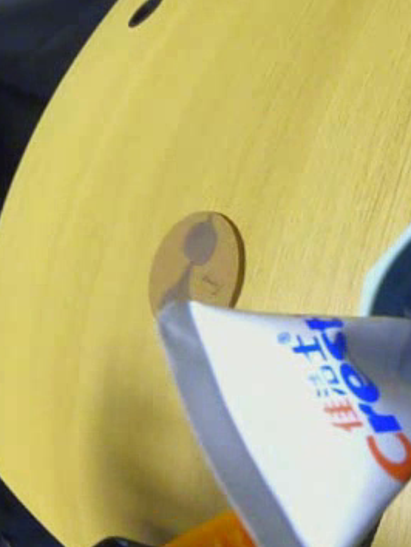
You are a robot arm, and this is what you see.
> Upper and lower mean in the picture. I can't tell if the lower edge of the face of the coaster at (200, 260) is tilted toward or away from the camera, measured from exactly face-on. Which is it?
toward
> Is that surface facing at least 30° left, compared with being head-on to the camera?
yes
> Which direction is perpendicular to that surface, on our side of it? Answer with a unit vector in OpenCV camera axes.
[-0.71, -0.20, -0.68]
